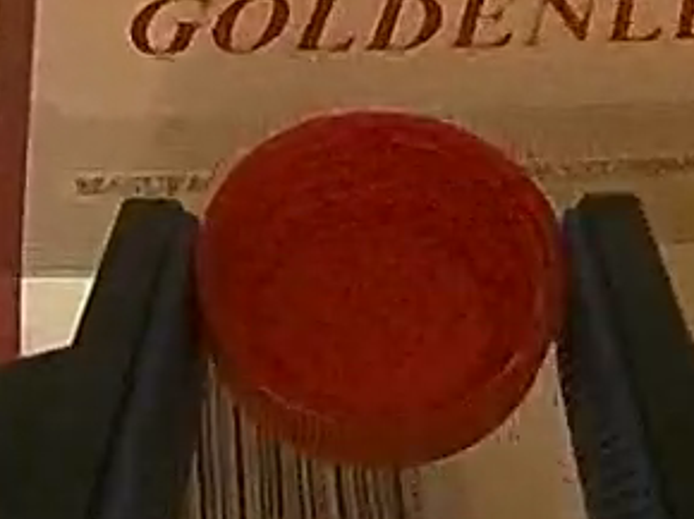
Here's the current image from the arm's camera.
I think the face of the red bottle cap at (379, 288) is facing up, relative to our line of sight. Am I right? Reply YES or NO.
YES

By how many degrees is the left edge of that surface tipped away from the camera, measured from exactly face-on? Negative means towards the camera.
-4

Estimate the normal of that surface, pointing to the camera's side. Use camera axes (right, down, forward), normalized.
x=0.05, y=-0.25, z=-0.97

